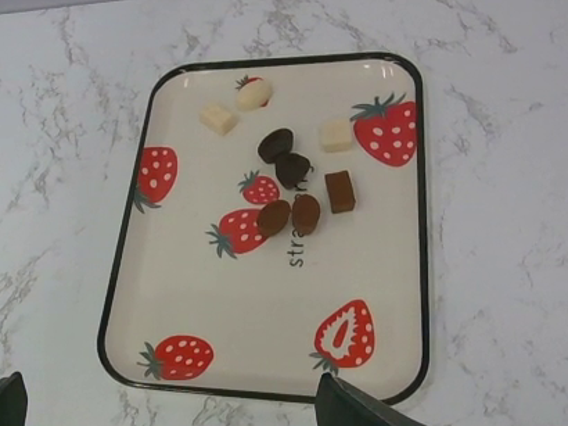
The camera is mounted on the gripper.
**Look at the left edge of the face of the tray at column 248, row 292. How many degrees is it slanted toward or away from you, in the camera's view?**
away from me by 6°

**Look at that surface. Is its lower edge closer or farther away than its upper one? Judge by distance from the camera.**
closer

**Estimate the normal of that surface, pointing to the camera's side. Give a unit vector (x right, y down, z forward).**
[-0.05, -0.54, -0.84]

